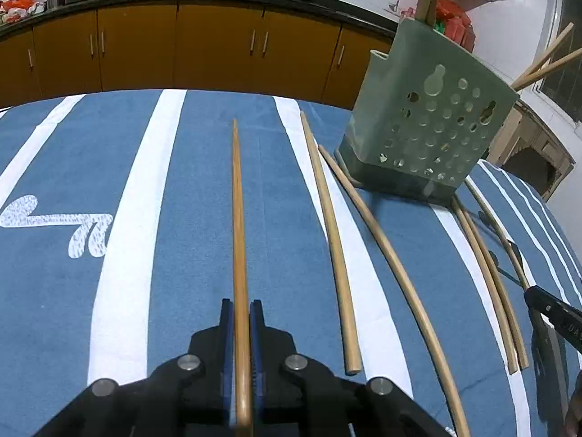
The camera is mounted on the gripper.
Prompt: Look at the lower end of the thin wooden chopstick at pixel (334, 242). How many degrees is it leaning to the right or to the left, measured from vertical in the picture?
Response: 11 deg right.

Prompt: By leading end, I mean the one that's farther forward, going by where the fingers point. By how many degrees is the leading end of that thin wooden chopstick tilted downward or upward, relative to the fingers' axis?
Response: 34 deg up.

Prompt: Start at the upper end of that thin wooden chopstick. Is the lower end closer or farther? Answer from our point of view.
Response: Closer.

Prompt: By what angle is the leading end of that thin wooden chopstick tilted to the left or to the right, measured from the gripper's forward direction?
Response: 5 deg right.

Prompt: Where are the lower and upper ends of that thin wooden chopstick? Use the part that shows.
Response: (353, 375) and (301, 112)

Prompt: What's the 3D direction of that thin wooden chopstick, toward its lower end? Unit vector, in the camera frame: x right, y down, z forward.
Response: (0.06, 0.70, -0.71)

